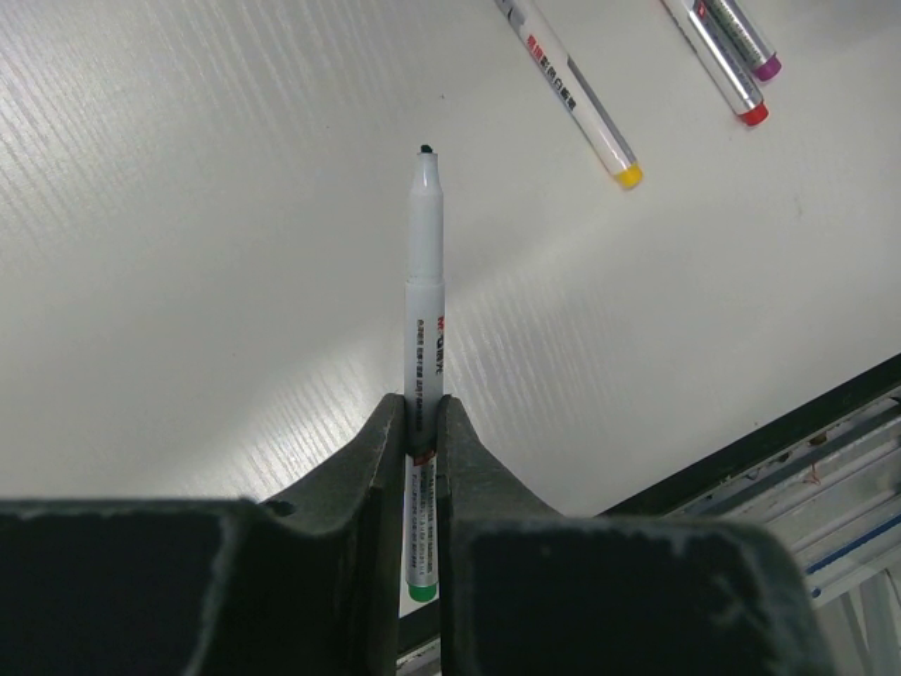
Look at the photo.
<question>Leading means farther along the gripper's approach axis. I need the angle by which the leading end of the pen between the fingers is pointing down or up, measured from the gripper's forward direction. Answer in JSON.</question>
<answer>{"direction": "up", "degrees": 54}</answer>
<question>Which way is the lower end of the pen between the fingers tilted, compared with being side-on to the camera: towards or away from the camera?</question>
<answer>away</answer>
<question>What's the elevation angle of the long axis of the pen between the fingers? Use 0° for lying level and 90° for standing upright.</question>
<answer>1 degree</answer>
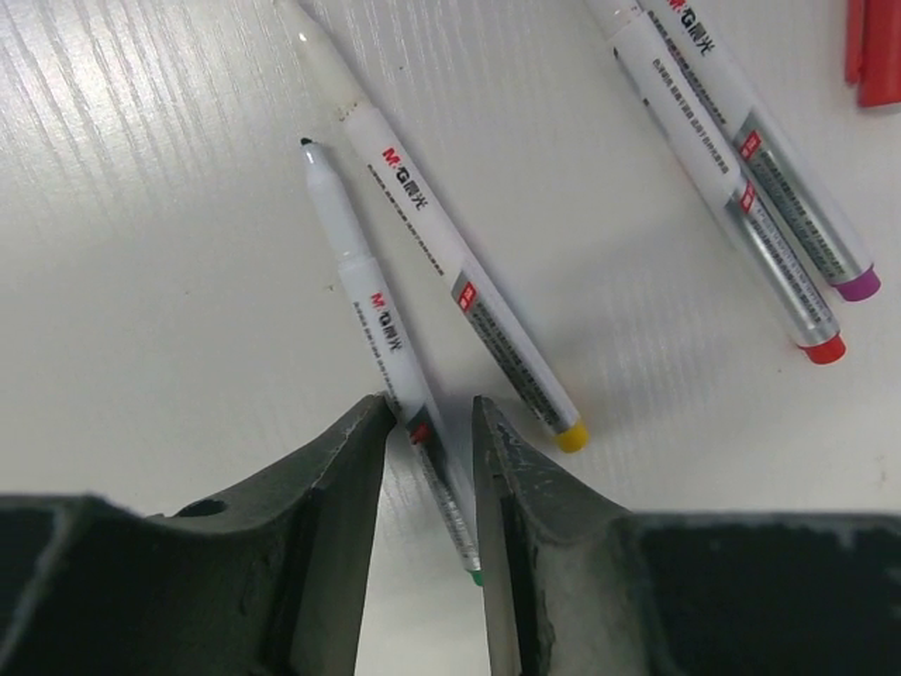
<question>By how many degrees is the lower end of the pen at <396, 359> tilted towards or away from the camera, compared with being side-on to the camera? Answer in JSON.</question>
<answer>{"direction": "away", "degrees": 17}</answer>
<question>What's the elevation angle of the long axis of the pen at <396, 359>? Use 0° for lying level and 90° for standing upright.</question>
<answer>2 degrees</answer>
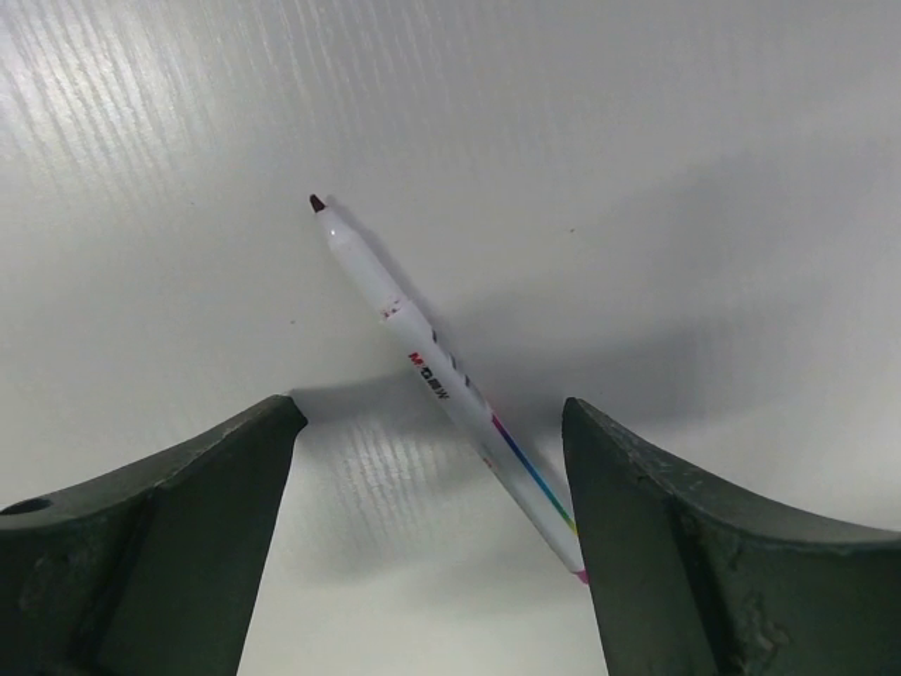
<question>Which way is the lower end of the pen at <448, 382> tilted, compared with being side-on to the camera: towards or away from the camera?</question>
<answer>away</answer>
